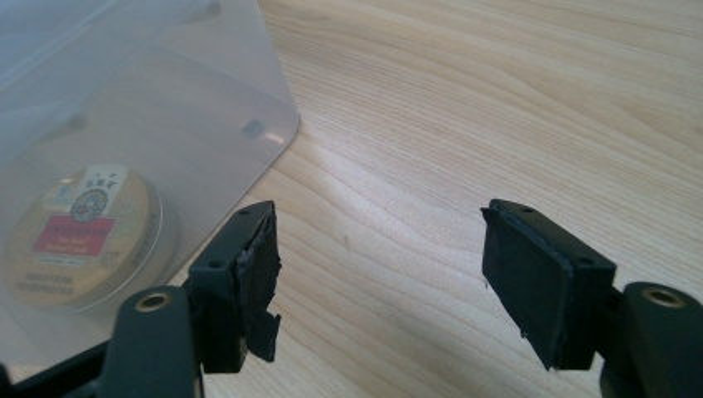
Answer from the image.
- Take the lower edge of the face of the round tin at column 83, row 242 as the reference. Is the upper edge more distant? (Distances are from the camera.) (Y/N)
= N
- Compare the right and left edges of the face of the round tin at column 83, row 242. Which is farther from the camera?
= The right edge.
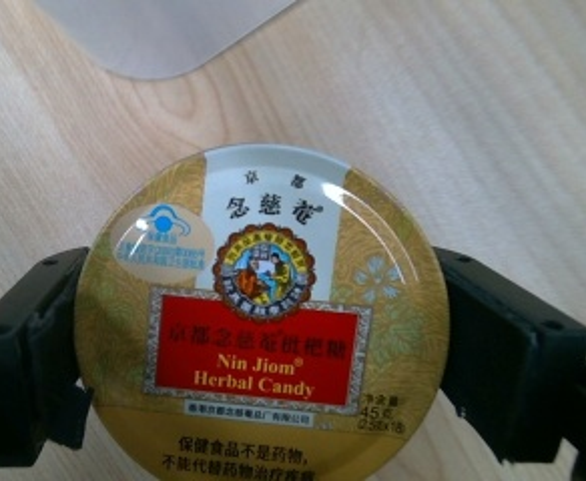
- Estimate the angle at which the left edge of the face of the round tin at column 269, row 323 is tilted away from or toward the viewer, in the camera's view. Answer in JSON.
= {"direction": "toward", "degrees": 4}
